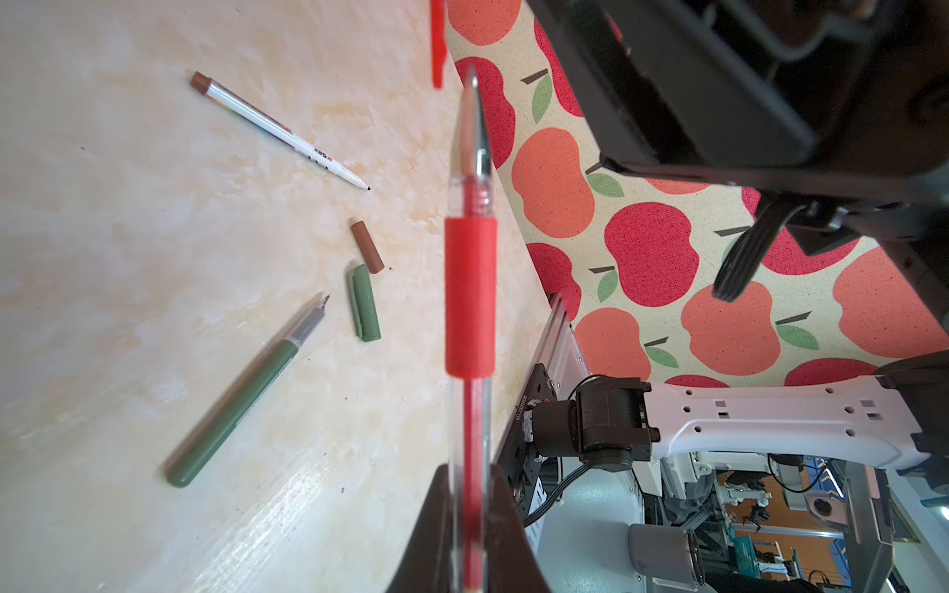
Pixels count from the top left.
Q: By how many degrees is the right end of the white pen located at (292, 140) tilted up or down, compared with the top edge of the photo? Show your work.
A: Ends: right (369, 189); left (192, 76)
Result: 33° down.
